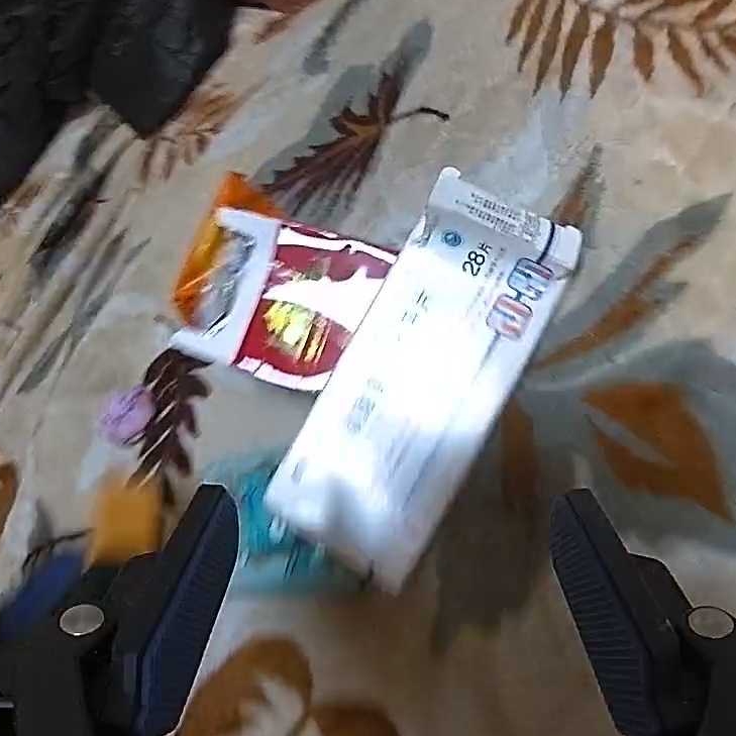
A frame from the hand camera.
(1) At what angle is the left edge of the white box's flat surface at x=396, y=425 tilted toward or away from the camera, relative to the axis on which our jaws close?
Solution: Toward the camera by 1°
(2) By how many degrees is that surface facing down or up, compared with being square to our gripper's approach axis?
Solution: Up by 16°
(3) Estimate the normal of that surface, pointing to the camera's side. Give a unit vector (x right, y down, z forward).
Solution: x=-0.02, y=0.03, z=-1.00
